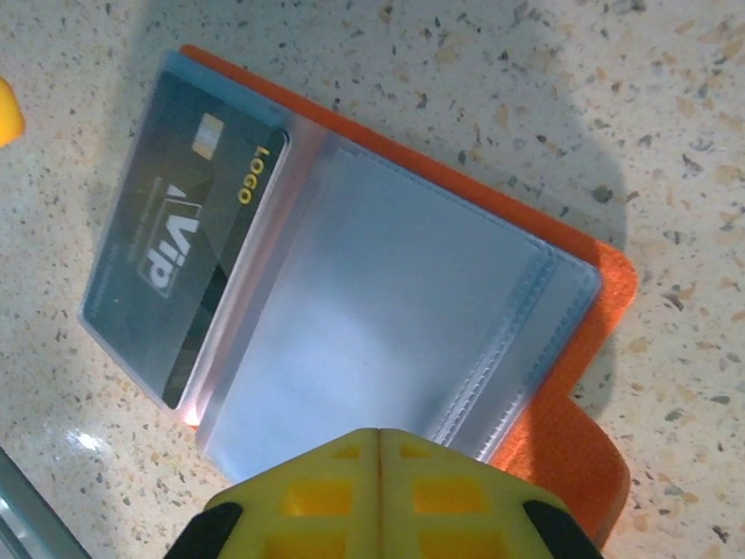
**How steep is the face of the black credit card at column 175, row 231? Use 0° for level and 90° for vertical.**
1 degree

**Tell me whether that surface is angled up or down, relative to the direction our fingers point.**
up

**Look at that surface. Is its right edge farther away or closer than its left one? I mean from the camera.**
closer

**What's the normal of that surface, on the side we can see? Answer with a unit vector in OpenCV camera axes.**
(-0.48, 0.01, -0.88)

